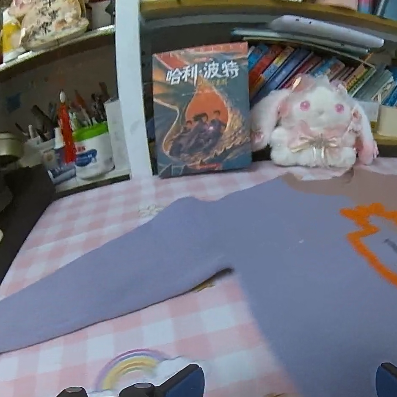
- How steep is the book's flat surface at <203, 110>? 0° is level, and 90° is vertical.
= 75 deg.
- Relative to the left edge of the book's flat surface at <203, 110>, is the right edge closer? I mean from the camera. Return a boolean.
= True
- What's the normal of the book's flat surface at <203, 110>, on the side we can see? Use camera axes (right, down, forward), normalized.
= (-0.16, 0.16, -0.97)
